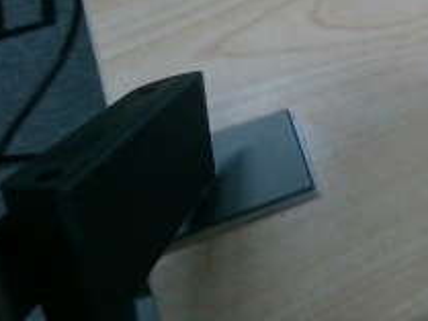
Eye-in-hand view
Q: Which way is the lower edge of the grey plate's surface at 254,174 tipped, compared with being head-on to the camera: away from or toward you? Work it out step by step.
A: Normal (right, down, forward): x=-0.28, y=-0.30, z=-0.91
Result: toward
